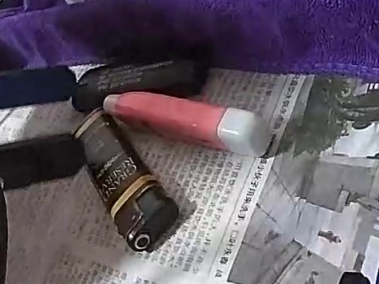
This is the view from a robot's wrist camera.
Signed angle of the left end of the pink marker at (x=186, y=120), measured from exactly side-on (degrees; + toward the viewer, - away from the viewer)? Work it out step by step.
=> Ends: left (x=103, y=101); right (x=271, y=139)
Axis, right to left (right, down, forward): x=-0.72, y=-0.18, z=0.67
Result: -45
